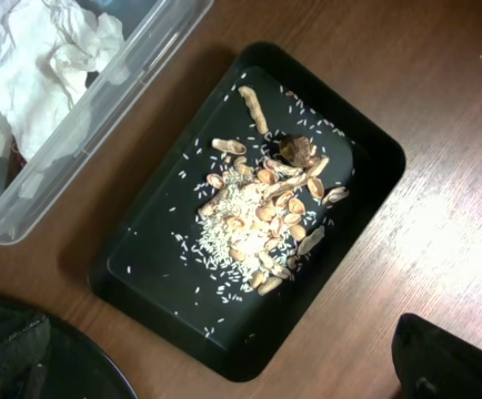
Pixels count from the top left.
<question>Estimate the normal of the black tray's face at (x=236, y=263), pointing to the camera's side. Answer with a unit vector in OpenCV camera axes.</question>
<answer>[0.13, 0.06, -0.99]</answer>
